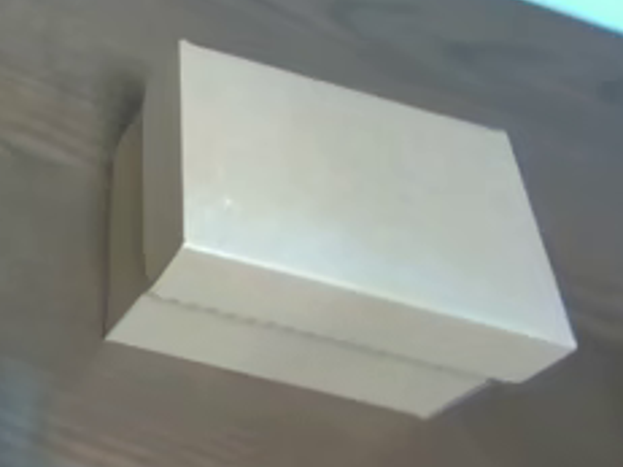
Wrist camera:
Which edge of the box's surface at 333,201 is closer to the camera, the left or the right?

The left edge.

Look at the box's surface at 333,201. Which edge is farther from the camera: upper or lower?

The upper edge.

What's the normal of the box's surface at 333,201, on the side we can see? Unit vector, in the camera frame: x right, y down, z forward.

(0.52, -0.54, -0.67)

